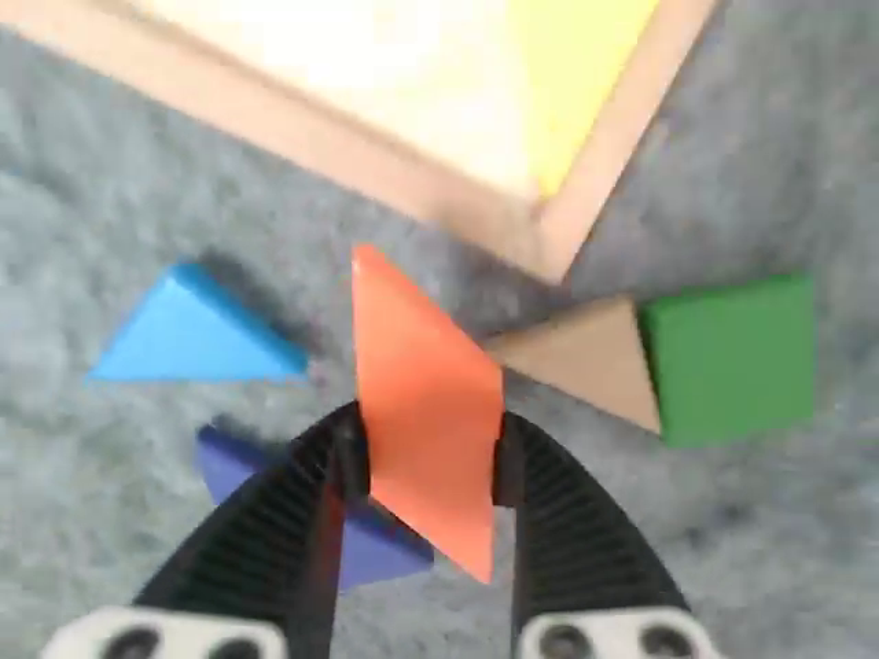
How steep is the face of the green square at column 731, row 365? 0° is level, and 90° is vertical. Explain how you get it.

Normal (right, down, forward): [0.02, 0.34, -0.94]
Up: [0.03, 0.34, -0.94]
Result: 0 degrees

